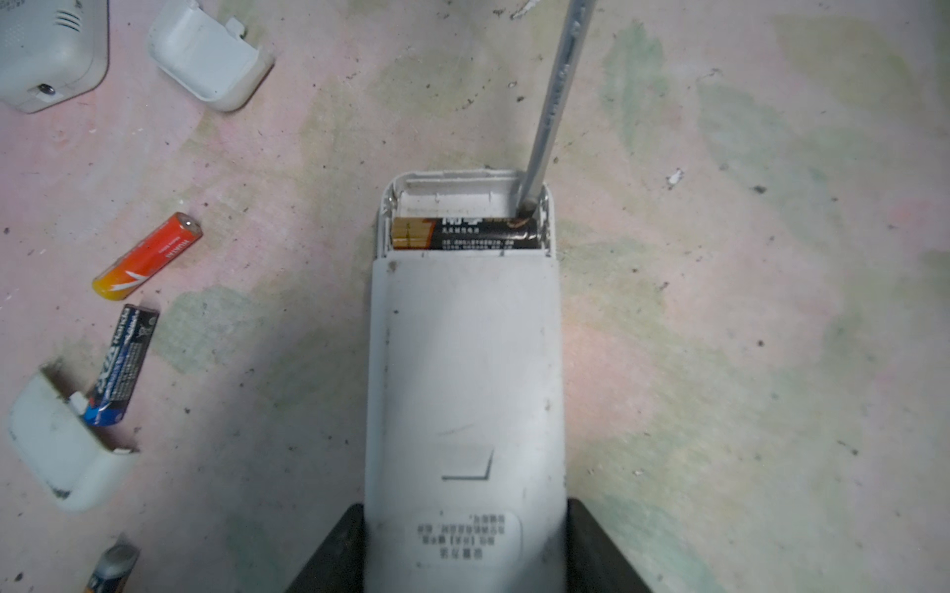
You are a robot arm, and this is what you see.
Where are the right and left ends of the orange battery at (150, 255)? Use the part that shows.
(194, 219) and (101, 295)
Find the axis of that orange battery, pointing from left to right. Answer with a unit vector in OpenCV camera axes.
(0.83, -0.56, 0.01)
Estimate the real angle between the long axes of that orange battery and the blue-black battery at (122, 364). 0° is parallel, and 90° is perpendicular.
39 degrees
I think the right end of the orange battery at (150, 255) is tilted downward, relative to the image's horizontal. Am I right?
no
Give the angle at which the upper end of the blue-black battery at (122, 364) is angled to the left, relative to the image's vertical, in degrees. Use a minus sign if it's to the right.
-19
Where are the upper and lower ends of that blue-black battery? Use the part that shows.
(141, 307) and (101, 426)
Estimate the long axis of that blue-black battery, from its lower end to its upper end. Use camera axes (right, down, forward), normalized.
(0.29, -0.95, 0.15)
